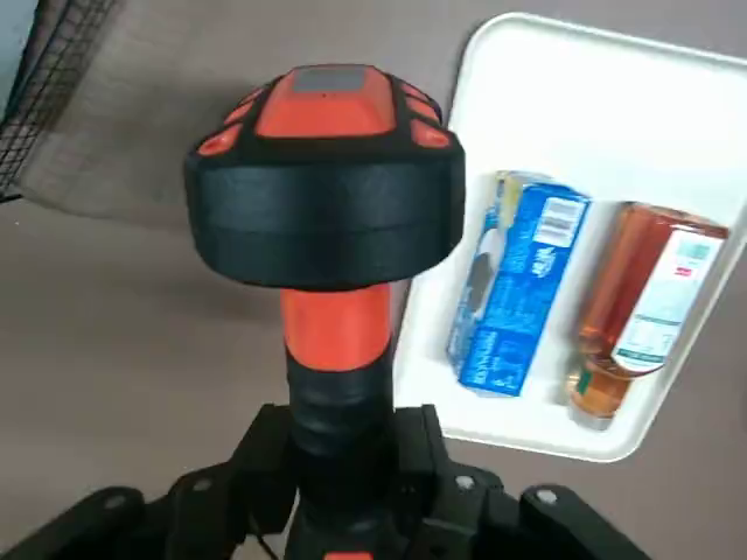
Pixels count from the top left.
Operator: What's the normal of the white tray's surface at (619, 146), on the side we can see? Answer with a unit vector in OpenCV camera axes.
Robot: (-0.04, 0.37, -0.93)
